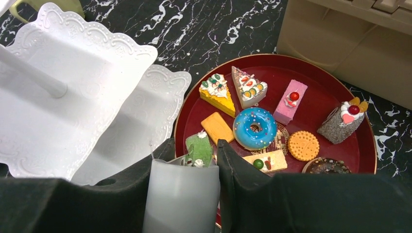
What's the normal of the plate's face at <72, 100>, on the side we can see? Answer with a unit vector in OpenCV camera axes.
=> [-0.09, -0.31, -0.95]
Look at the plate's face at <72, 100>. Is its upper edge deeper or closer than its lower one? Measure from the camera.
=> Deeper
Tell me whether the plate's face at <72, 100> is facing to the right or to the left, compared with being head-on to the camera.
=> To the left
